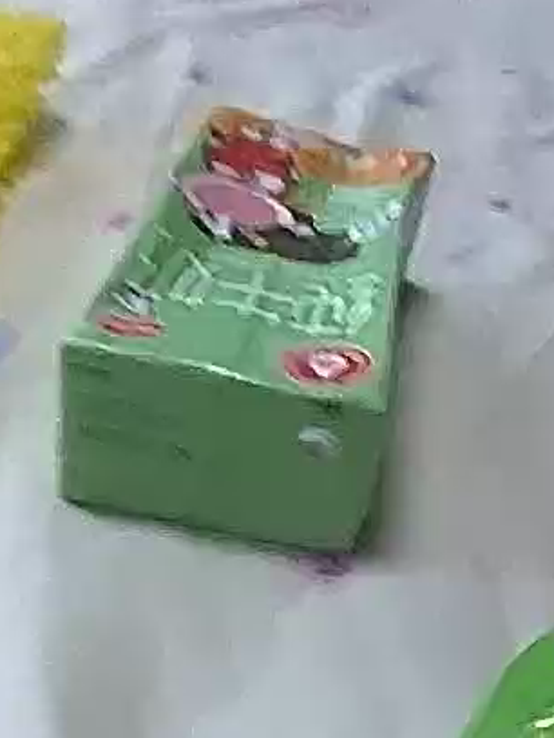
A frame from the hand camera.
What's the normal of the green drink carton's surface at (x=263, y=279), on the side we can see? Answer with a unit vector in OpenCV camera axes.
(0.13, -0.79, -0.60)
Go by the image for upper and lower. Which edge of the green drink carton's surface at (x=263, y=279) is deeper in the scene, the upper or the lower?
The upper edge
